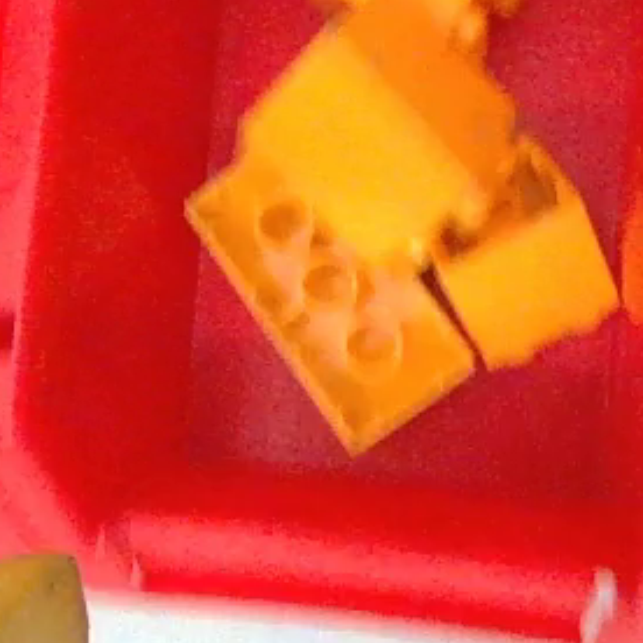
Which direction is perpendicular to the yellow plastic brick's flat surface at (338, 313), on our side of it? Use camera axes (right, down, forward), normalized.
x=-0.14, y=-0.01, z=-0.99

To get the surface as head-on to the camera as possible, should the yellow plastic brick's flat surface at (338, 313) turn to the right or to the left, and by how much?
Turn it 7° right.

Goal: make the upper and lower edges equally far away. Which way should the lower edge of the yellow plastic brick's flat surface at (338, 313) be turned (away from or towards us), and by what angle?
Turn it 1° away from us.

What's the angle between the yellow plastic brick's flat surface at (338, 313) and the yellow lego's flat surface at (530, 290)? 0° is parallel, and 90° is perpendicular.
35°.

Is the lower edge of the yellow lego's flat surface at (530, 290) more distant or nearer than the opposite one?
More distant.

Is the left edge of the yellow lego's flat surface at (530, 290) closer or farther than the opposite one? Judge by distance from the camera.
Closer.

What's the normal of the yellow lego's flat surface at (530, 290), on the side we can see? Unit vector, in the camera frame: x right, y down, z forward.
x=0.14, y=0.50, z=-0.85

